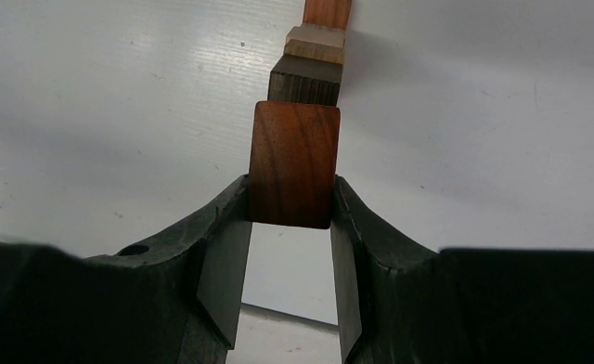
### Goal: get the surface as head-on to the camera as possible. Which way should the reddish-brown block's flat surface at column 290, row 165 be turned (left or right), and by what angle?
Turn it right by 6°

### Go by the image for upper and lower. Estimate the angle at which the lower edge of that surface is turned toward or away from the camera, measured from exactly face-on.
Away by 12°

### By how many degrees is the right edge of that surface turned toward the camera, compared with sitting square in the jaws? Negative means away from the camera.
3

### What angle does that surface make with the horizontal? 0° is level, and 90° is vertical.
19°

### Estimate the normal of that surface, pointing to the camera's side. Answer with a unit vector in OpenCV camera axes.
(-0.08, 0.25, -0.96)

